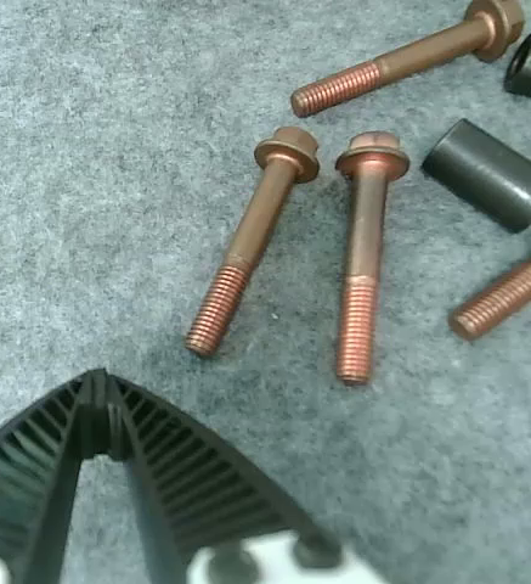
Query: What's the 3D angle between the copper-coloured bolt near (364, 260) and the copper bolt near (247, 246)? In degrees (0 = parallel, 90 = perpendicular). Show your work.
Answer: Ends: lower (351, 384); upper (377, 132)
Axis, upper to lower (right, down, forward): (-0.13, 0.95, -0.28)
Other ends: upper (302, 130); lower (196, 353)
Other axis, lower to upper: (0.38, -0.87, 0.33)
Result: 15 degrees
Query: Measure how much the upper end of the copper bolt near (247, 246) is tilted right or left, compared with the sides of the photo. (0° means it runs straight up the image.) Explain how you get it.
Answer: Ends: upper (302, 130); lower (196, 353)
Result: right by 25 degrees
